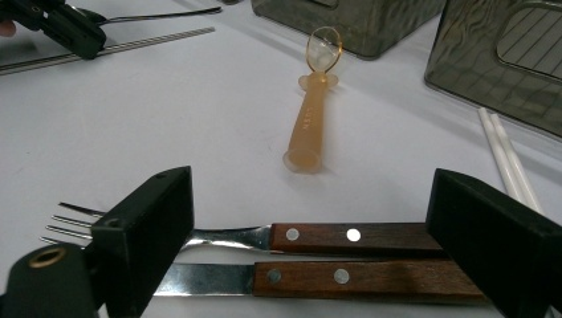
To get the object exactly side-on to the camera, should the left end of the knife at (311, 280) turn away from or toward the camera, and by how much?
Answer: turn it toward the camera by 5°
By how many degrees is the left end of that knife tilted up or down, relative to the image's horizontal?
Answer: 0°
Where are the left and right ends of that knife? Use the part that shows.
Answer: (157, 280) and (481, 280)
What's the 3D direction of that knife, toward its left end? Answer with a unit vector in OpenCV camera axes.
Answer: (-0.99, 0.06, 0.15)
